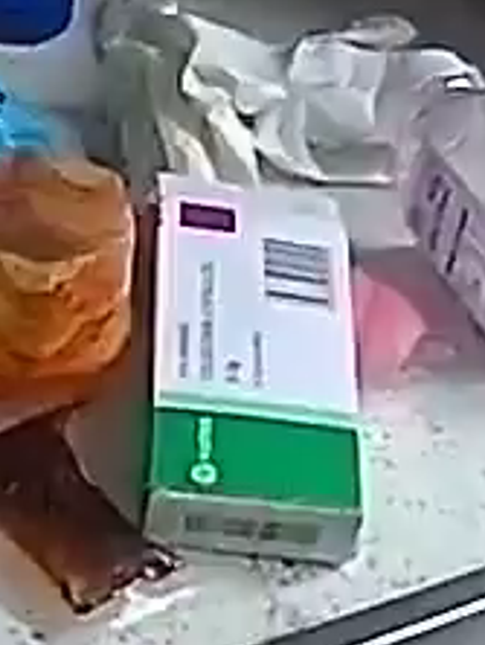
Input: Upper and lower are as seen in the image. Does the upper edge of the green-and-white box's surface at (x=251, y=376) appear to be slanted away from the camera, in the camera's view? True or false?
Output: True.
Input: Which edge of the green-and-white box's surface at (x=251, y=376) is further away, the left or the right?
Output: The right edge.
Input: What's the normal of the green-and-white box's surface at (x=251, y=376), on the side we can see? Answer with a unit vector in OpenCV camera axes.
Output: [0.21, -0.69, -0.69]
